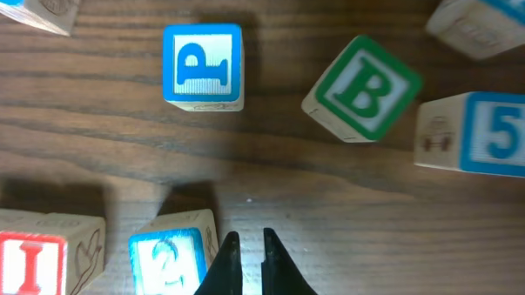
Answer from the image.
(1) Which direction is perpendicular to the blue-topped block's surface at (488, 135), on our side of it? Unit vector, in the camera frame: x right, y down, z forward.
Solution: x=0.02, y=-0.02, z=-1.00
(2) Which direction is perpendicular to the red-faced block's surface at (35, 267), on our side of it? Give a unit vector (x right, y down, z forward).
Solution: x=0.03, y=0.00, z=-1.00
